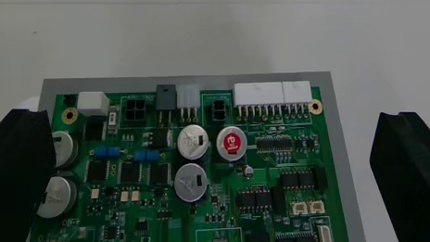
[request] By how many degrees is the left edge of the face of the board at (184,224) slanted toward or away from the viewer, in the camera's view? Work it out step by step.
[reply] Normal (right, down, forward): [0.06, -0.12, -0.99]
Result: 0°
